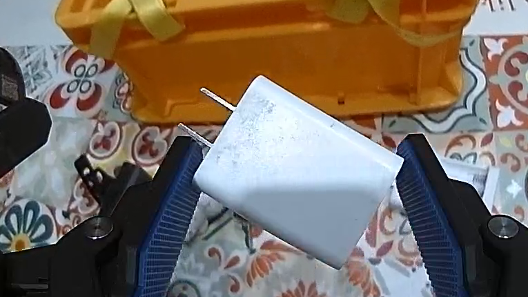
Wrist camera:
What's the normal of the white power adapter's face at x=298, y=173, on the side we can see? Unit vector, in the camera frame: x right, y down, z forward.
(-0.14, -0.03, -0.99)
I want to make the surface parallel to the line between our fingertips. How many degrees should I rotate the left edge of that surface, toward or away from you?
turn it 4° toward me
